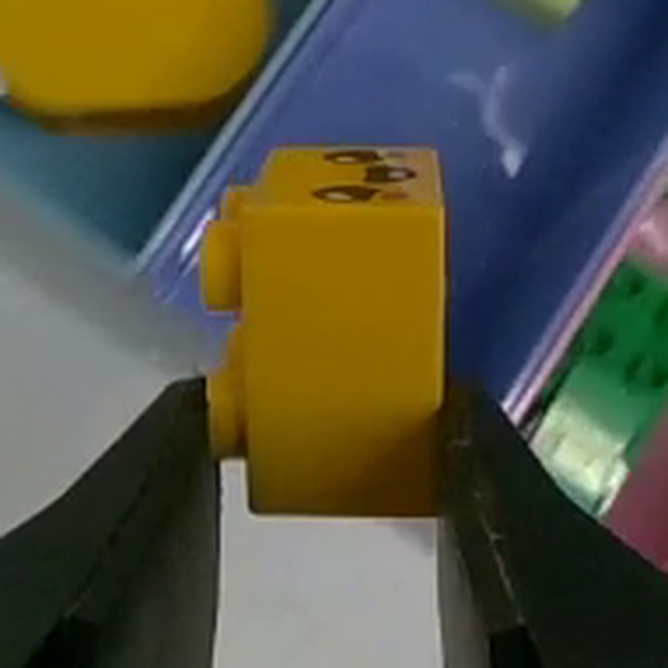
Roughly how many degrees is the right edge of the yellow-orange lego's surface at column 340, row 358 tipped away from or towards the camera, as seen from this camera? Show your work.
Normal (right, down, forward): [-0.01, 0.09, -1.00]
Result: 0 degrees.

